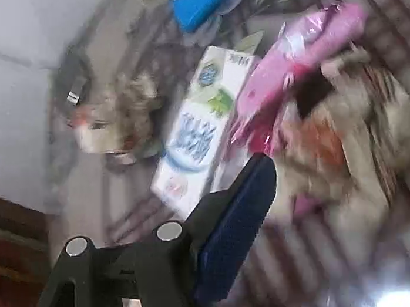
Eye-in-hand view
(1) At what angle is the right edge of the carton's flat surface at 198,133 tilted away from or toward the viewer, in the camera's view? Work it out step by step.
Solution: Normal (right, down, forward): (-0.73, -0.22, -0.64)
Result: 50° toward the viewer
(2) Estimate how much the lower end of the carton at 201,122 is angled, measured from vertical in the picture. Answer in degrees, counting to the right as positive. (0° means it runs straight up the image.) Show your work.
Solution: Ends: lower 172,211; upper 237,35
Result: -20
